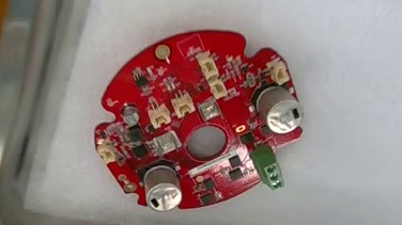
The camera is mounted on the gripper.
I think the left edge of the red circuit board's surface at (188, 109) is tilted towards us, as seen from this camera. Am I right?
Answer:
Yes
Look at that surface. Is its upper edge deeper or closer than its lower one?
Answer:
Closer
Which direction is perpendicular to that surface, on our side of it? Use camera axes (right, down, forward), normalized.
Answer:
x=0.21, y=0.49, z=-0.85
